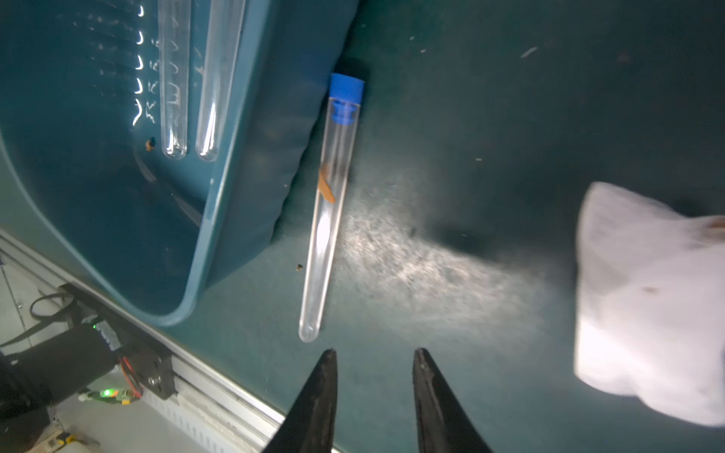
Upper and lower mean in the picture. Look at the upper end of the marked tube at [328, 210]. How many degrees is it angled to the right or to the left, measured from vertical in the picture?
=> right by 9°
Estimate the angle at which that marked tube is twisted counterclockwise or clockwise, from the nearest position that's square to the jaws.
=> CW by 12°
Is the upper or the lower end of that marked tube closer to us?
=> upper
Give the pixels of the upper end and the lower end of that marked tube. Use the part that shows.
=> [349, 76] and [307, 342]
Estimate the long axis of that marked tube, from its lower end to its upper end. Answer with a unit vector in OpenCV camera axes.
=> [0.21, -0.87, -0.45]
